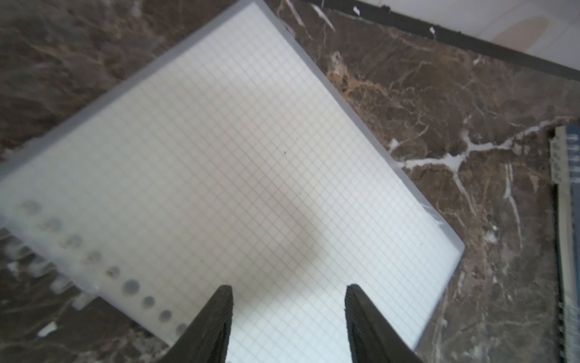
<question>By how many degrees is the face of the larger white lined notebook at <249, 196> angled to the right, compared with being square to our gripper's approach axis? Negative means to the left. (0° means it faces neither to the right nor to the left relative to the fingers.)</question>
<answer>19</answer>
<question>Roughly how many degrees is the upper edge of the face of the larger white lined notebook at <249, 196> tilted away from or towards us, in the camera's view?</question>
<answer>1 degree away from us</answer>
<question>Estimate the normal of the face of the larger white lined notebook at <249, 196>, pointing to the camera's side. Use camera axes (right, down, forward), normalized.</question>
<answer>[0.29, -0.09, -0.95]</answer>
